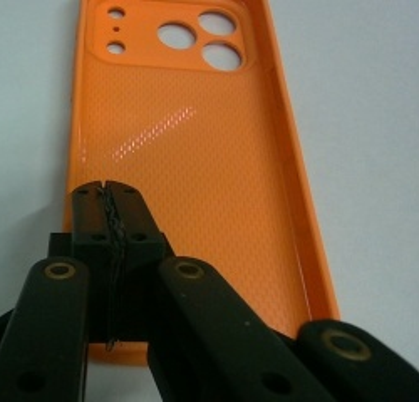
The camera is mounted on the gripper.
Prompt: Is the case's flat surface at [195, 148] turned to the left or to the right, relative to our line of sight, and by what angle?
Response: 23° to the right

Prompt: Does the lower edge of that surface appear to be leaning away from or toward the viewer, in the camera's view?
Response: toward the viewer

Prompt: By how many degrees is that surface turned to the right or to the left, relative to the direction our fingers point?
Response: 3° to the right

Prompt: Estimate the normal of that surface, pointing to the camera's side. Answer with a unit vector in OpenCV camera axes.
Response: [0.37, -0.42, -0.83]

